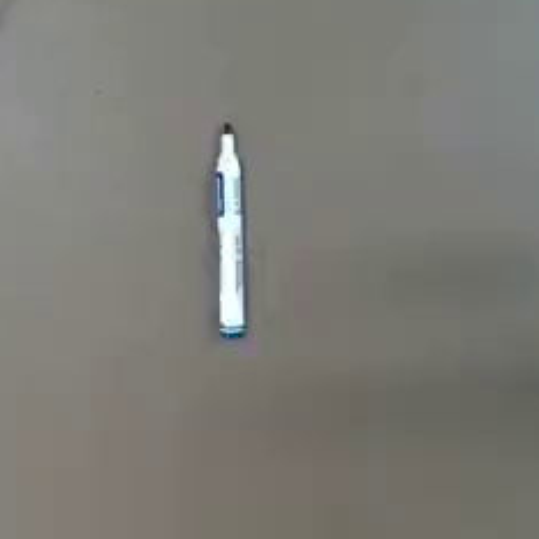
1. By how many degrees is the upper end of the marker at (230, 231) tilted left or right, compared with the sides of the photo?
1 deg left
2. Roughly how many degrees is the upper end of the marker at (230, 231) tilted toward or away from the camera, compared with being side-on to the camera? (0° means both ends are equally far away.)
1 deg toward
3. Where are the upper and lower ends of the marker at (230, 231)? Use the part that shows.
(227, 123) and (232, 336)
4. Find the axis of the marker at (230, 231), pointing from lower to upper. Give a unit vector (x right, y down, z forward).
(-0.02, -1.00, -0.06)
